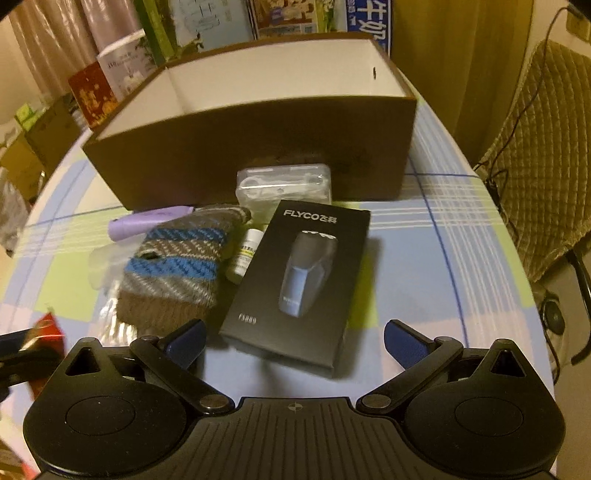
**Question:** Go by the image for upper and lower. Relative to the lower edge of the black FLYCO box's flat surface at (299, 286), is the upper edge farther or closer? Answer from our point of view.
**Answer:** Farther

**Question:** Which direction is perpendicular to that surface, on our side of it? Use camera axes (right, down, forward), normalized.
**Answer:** [-0.12, -0.59, -0.80]

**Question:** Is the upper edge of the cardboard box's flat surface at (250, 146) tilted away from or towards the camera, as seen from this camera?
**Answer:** Towards the camera

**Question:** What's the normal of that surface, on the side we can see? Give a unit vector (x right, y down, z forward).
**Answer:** [-0.07, 0.83, -0.55]

